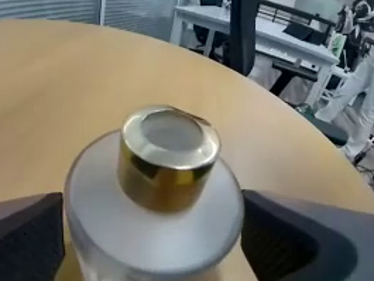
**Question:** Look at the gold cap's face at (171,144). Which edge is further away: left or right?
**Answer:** Right.

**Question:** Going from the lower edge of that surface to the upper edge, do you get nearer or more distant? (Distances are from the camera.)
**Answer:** More distant.

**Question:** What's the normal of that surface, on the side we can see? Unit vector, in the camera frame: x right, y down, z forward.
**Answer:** (0.26, -0.59, -0.77)

